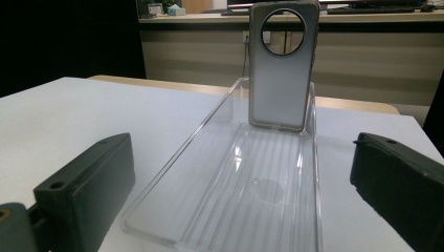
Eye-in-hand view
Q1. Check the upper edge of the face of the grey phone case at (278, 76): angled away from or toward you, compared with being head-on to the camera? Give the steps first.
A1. Normal (right, down, forward): x=-0.34, y=0.47, z=-0.81
Result: toward

